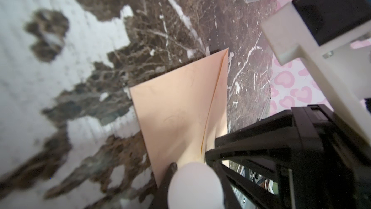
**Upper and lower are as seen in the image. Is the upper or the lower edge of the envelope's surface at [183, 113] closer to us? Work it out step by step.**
Normal (right, down, forward): [0.78, 0.18, -0.61]
Result: the upper edge

